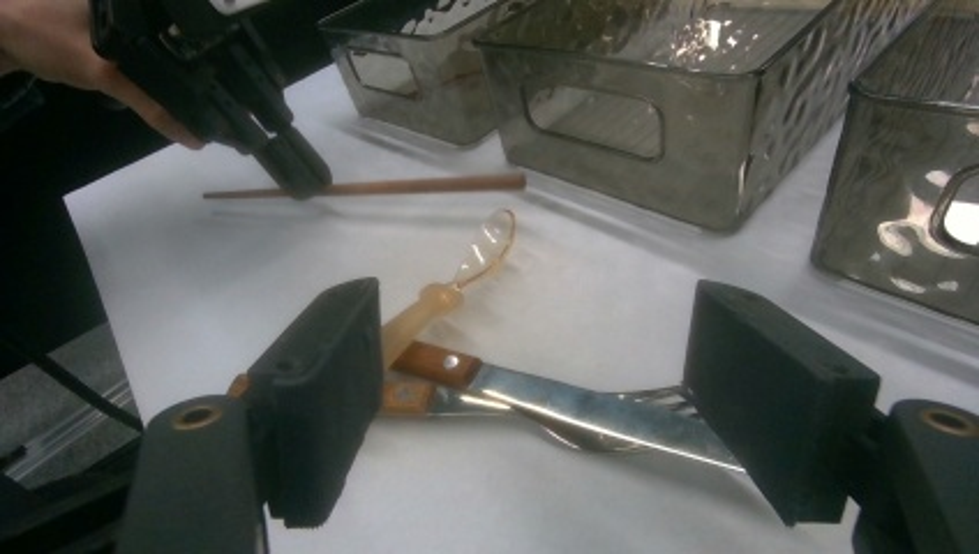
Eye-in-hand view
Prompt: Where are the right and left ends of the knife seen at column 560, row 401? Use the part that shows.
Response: column 745, row 454 and column 397, row 354

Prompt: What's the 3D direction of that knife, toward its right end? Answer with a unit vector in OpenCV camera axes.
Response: (0.89, 0.17, -0.41)

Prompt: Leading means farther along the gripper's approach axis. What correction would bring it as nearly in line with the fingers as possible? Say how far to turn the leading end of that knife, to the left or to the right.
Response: Turn it right by 63°.

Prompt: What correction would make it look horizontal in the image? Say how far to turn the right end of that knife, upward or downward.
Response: Turn it up by 16°.

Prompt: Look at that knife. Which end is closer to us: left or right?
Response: Right.

